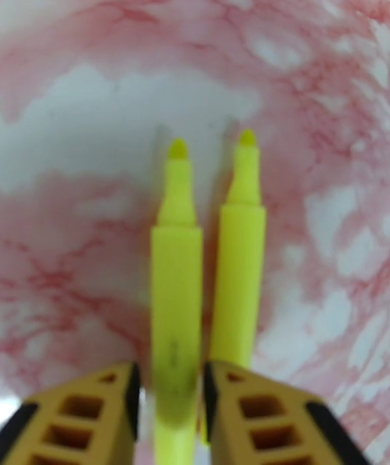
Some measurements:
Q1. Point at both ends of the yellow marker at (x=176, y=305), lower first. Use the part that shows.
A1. (x=172, y=464) and (x=179, y=139)

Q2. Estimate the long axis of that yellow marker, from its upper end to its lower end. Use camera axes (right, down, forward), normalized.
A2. x=-0.02, y=1.00, z=0.04

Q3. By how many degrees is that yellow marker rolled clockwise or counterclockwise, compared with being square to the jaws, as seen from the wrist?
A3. 2 deg clockwise

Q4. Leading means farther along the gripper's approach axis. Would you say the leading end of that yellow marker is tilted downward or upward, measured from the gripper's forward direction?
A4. upward

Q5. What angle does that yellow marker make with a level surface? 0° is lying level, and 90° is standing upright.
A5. 3 deg

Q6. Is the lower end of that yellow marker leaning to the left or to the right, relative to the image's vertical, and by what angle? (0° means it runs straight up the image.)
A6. 1 deg to the left

